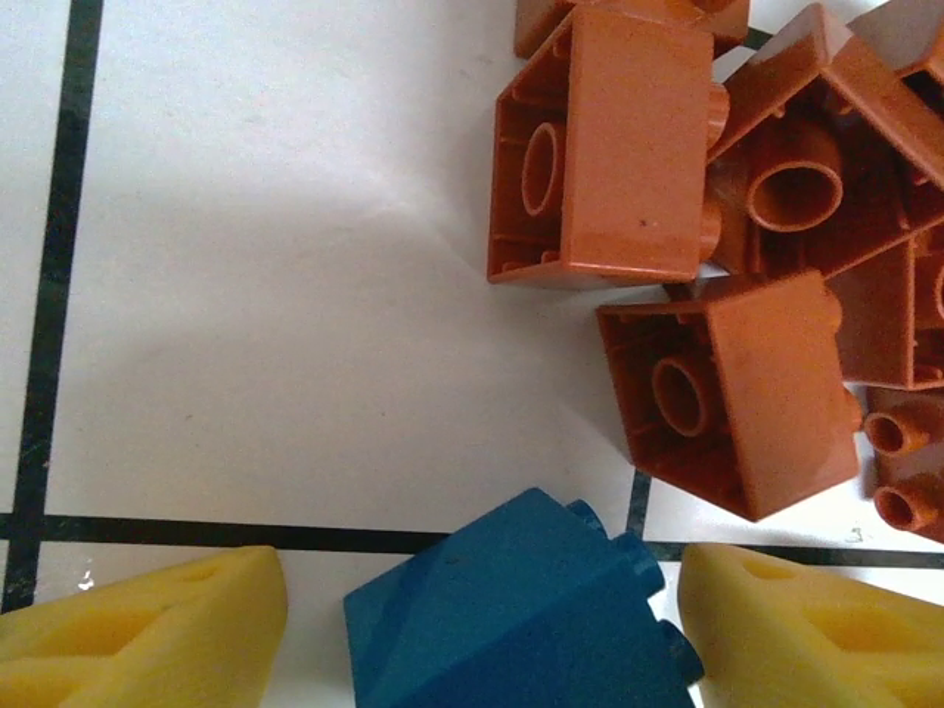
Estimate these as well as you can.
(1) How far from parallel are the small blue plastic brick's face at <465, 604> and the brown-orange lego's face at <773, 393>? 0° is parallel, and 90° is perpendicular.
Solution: 79 deg.
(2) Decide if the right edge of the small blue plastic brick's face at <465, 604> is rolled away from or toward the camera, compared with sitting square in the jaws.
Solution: Toward.
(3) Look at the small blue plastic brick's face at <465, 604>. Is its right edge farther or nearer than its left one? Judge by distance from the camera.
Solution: Nearer.
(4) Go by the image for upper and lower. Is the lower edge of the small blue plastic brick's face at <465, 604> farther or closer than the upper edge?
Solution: Closer.
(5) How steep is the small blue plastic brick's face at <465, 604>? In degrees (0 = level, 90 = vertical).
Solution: 80 deg.
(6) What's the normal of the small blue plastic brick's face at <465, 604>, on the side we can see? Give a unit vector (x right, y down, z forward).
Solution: x=-0.35, y=-0.88, z=-0.33
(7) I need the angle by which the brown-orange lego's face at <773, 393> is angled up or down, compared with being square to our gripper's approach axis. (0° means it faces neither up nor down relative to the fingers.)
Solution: 23 deg up.
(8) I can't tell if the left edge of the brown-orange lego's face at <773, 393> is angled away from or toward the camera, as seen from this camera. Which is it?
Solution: Toward.
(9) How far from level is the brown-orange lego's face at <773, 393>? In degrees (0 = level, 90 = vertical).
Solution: 1 deg.
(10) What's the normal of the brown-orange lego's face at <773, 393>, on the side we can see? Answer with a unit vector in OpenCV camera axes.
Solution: x=0.25, y=0.05, z=-0.97
